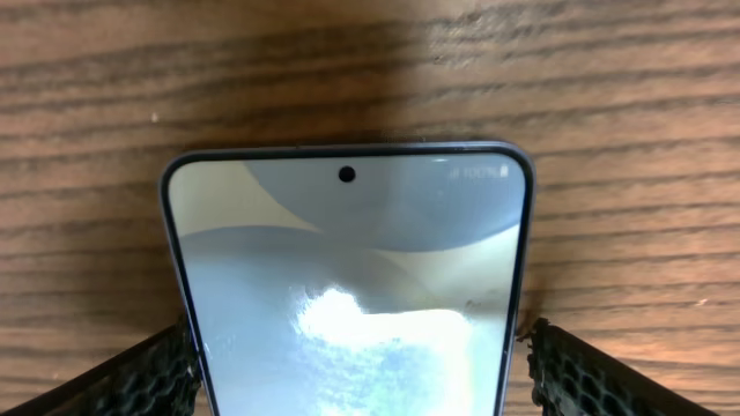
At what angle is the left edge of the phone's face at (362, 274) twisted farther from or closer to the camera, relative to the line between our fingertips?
0°
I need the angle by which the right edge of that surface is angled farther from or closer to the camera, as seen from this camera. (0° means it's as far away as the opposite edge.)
1° closer
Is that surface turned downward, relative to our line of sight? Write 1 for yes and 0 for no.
1
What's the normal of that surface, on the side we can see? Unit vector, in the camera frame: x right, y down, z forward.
x=0.00, y=0.33, z=-0.94
